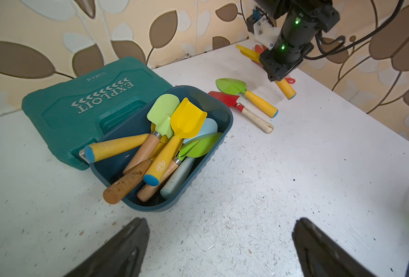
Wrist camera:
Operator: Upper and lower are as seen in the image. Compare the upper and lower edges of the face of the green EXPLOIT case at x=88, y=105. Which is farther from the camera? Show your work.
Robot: Normal (right, down, forward): x=0.03, y=-0.57, z=-0.82
Result: The upper edge
